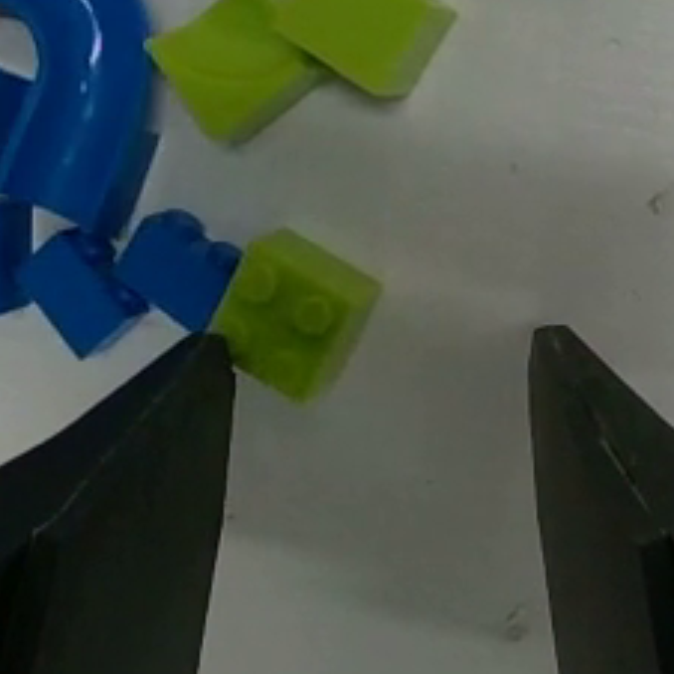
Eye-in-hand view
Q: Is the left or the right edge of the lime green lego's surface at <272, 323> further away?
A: Left.
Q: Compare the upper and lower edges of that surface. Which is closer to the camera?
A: Upper.
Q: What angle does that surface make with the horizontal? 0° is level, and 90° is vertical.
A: 4 degrees.
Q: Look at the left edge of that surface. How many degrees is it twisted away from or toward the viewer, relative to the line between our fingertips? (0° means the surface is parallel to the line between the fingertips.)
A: Away by 9 degrees.
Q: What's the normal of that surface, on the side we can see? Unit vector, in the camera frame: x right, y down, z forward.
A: [-0.23, 0.19, -0.95]
